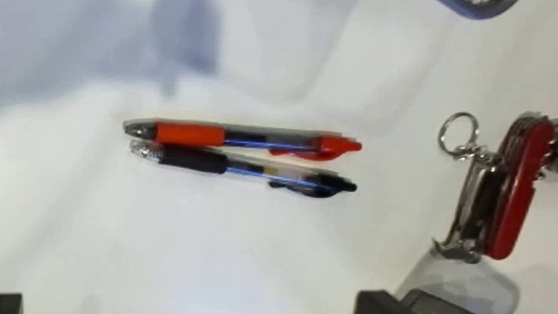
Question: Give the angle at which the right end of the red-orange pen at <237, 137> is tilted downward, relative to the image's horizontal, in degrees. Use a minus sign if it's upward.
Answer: 5

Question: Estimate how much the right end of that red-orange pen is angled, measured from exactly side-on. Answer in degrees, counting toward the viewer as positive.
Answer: -32

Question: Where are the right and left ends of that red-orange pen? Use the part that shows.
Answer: <361, 148> and <124, 127>

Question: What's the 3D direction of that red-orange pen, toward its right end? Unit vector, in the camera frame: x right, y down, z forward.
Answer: [0.82, 0.09, 0.56]

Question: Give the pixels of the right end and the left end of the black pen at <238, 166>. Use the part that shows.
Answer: <355, 190> and <130, 145>

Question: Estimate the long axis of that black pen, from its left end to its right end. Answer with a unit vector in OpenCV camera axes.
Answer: [0.80, 0.19, 0.57]

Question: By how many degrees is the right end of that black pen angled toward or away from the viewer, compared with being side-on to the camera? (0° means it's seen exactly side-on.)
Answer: Away by 33 degrees.

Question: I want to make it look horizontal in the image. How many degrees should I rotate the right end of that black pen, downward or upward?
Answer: Turn it up by 11 degrees.

